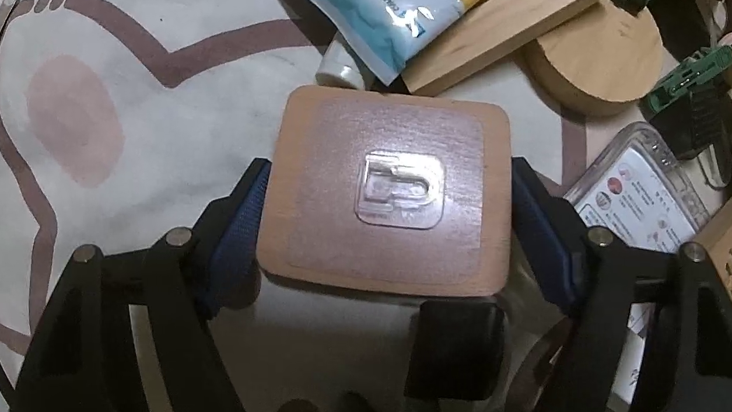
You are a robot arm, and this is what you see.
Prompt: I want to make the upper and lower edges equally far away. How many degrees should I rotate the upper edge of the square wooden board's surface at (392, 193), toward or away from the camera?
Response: Turn it toward the camera by 9 degrees.

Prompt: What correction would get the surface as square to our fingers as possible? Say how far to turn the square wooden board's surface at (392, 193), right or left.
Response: Turn it right by 3 degrees.

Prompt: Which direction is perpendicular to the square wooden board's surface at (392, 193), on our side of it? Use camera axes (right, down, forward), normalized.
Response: [-0.07, -0.12, -0.99]

